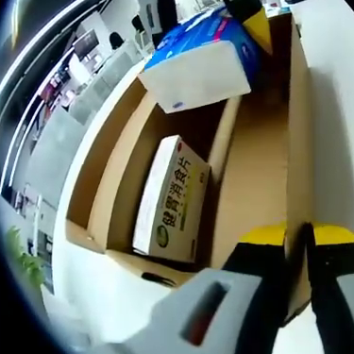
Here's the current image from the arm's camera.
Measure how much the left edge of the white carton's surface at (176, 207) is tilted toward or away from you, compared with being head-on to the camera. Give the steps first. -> Normal (right, down, forward): x=0.69, y=-0.02, z=-0.72
Result: 44 degrees toward
